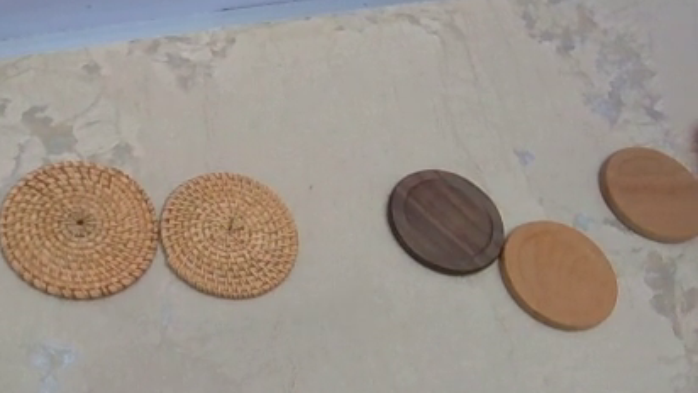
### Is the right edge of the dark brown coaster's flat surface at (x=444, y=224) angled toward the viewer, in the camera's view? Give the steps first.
Normal (right, down, forward): x=0.36, y=-0.57, z=-0.74
Result: No.

